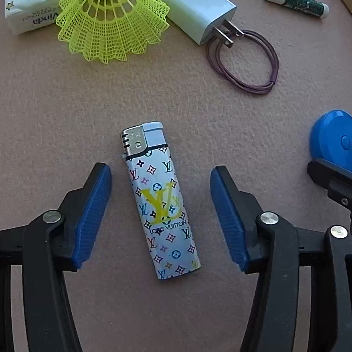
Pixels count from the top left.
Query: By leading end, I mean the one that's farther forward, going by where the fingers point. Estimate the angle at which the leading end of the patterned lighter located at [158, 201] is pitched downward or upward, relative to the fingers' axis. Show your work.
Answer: Ends: upper [139, 124]; lower [179, 276]
Axis, lower to upper (right, down, forward): [-0.25, -0.97, 0.02]
Fingers: [-0.06, -0.53, 0.85]
Result: up by 56°
